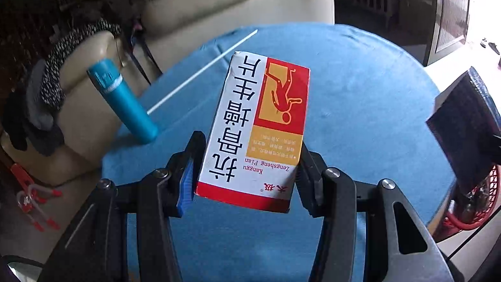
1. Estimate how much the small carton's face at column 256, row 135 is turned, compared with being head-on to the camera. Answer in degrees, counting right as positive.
5
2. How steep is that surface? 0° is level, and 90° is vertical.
33 degrees
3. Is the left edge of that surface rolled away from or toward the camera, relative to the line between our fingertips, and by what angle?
0 degrees
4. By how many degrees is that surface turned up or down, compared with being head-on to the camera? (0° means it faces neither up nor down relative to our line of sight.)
up by 9 degrees
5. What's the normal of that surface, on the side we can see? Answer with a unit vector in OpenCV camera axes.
[0.05, -0.13, -0.99]
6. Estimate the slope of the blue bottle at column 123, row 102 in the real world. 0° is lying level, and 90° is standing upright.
89 degrees
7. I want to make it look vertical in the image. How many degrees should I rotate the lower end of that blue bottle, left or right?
turn it left by 36 degrees
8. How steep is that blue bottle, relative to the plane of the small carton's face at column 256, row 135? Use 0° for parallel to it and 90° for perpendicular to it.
56 degrees
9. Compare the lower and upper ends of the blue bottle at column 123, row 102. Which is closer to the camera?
the upper end
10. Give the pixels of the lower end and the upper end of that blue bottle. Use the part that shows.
column 153, row 140 and column 96, row 62
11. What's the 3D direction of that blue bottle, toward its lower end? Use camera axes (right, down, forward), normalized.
[0.25, 0.59, 0.77]
